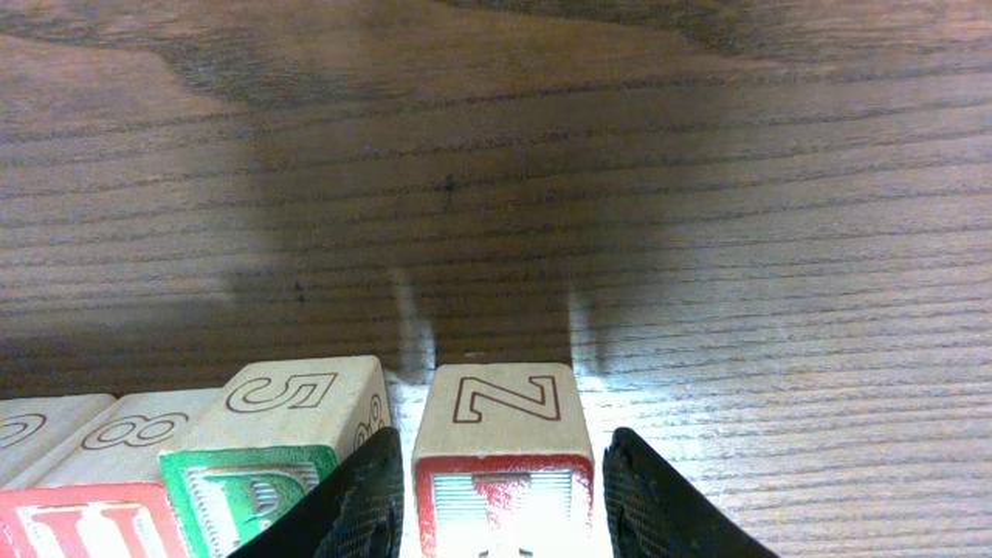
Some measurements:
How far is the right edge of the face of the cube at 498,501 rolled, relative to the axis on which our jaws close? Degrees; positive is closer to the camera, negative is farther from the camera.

2

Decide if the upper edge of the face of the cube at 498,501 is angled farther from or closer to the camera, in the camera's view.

Closer to the camera

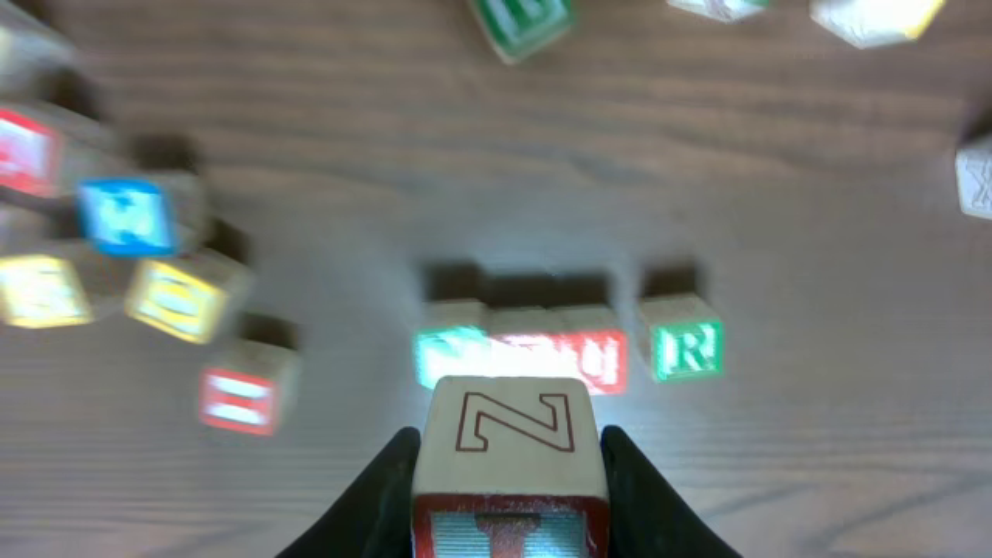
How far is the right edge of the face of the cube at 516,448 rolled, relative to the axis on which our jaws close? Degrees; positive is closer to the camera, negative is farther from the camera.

1

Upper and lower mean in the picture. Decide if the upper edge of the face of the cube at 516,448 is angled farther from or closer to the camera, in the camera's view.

Farther from the camera

